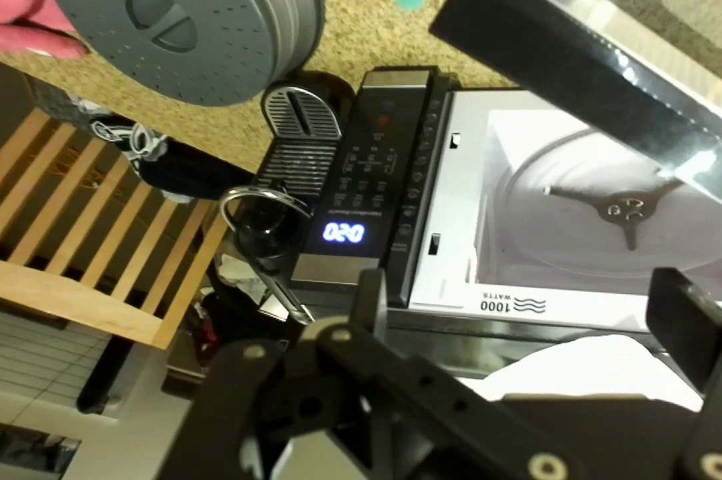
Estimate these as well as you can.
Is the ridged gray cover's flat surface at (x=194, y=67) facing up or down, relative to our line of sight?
Down.
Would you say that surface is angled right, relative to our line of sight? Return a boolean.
False
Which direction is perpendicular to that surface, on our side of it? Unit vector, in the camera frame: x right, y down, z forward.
(-0.24, 0.83, -0.51)
